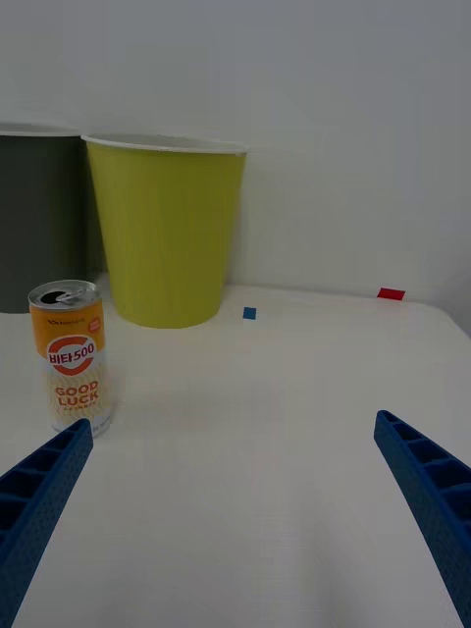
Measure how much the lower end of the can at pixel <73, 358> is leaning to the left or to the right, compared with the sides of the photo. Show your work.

Ends: lower <83, 438>; upper <65, 280>
Result: 6° right

